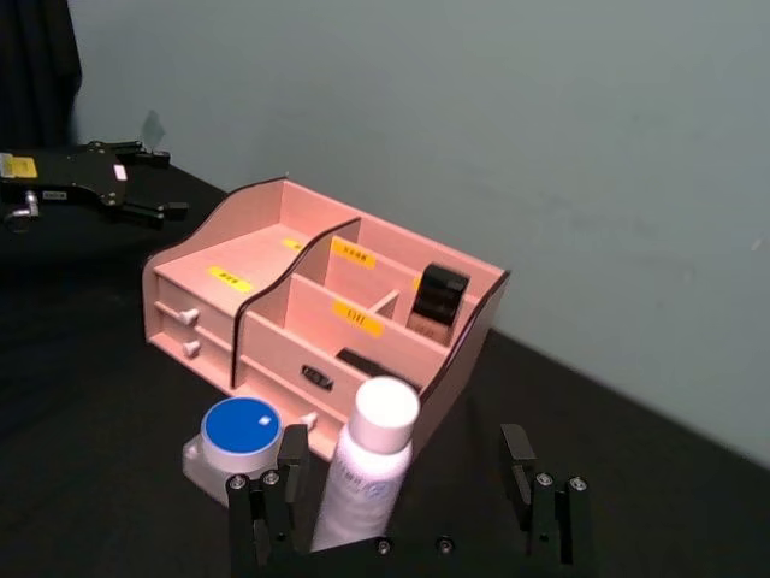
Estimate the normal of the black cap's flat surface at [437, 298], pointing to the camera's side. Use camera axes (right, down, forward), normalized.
x=-0.33, y=0.41, z=-0.85
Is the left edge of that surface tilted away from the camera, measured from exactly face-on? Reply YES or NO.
YES
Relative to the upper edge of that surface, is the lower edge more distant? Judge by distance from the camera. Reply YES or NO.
YES
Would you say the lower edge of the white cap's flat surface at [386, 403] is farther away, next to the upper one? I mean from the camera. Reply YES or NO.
NO
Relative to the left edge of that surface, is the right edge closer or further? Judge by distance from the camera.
Further
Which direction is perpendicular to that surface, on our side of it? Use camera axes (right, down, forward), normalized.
x=0.16, y=-0.72, z=-0.67
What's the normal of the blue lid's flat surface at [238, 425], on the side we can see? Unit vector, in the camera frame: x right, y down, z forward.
x=0.20, y=-0.84, z=-0.51
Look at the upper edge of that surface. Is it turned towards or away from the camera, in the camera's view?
Away
